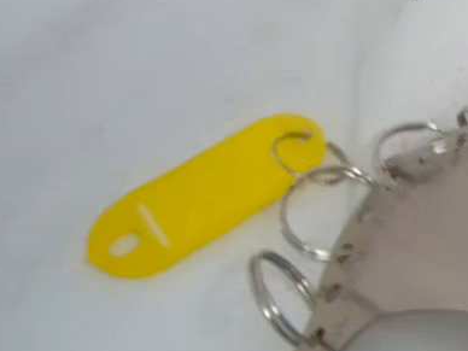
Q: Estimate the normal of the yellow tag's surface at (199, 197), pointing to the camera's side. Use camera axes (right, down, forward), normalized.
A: [-0.27, -0.53, -0.80]
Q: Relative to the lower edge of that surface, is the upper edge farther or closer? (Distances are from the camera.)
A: farther
